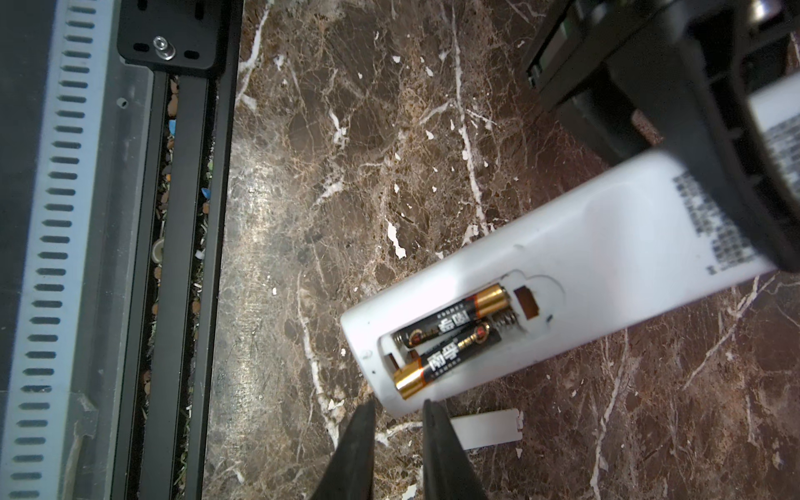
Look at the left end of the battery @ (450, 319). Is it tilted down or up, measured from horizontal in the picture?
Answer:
Down.
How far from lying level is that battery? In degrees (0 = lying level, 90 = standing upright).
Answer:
25°.
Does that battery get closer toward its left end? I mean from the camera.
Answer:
No.
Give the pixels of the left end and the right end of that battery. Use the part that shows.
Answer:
(395, 344) and (506, 293)
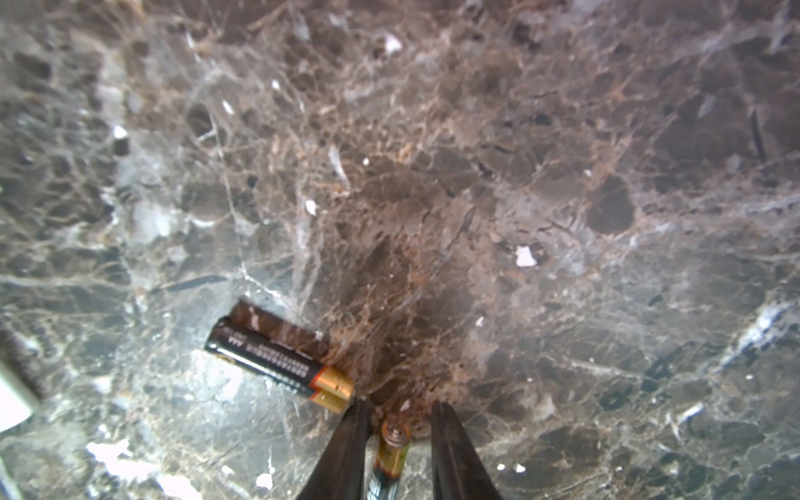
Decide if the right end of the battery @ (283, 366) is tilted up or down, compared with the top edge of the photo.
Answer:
Down.
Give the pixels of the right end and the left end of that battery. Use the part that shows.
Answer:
(349, 400) and (212, 329)
